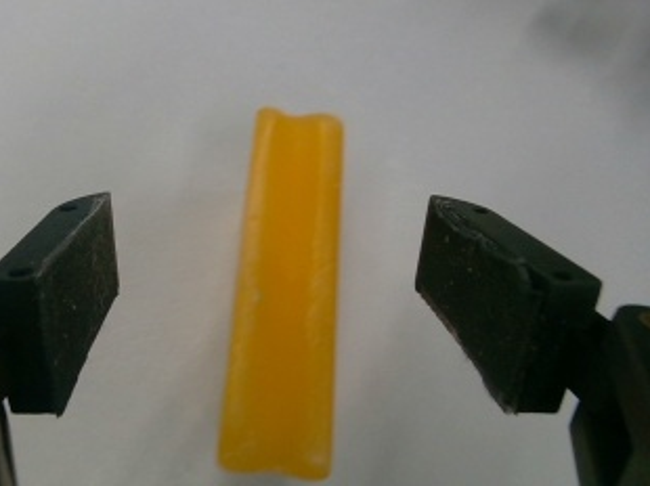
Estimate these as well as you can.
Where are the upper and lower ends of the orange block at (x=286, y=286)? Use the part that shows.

(x=298, y=110) and (x=272, y=475)

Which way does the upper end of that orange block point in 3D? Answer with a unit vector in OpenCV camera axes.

(0.05, -0.95, 0.30)

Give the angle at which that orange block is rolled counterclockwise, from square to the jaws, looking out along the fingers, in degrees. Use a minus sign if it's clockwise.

-7

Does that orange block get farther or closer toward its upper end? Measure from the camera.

farther

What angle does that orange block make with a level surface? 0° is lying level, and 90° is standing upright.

0 deg

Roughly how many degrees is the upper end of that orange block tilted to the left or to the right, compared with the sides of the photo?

4 deg right

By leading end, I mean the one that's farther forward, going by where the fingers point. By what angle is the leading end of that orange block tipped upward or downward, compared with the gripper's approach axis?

55 deg up

